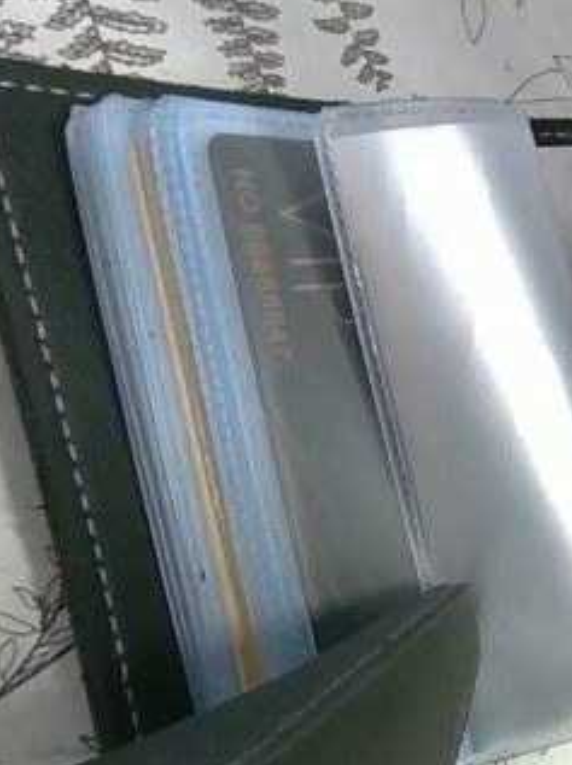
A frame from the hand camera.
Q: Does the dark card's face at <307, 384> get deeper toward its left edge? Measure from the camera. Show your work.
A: Normal (right, down, forward): x=0.30, y=-0.13, z=-0.95
Result: no
